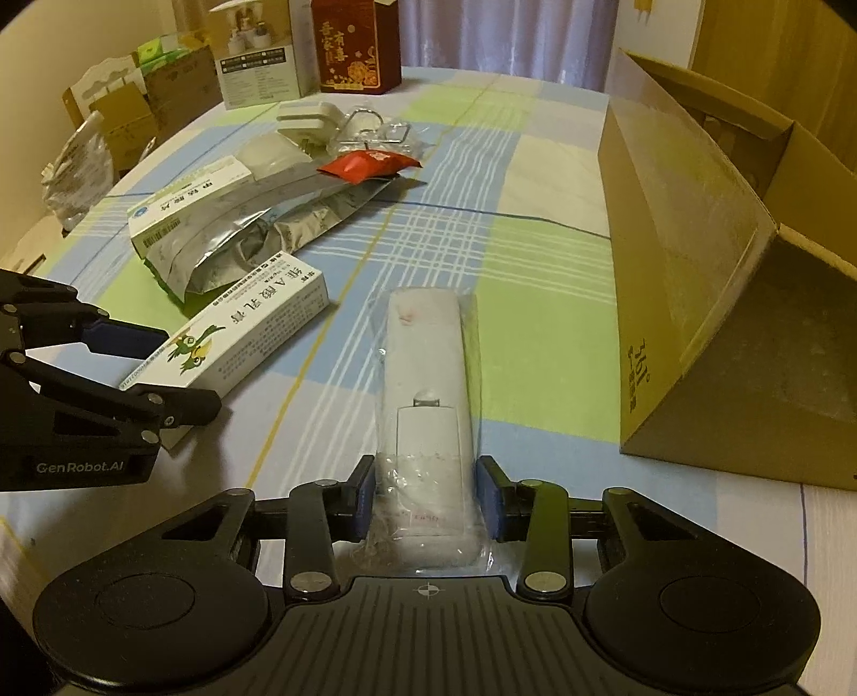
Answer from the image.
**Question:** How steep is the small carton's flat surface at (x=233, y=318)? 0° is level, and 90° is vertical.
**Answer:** 1 degree

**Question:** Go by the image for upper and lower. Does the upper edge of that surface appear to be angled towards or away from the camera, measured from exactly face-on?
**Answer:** away

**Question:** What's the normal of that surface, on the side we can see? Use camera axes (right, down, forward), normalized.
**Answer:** [0.02, -0.61, -0.79]

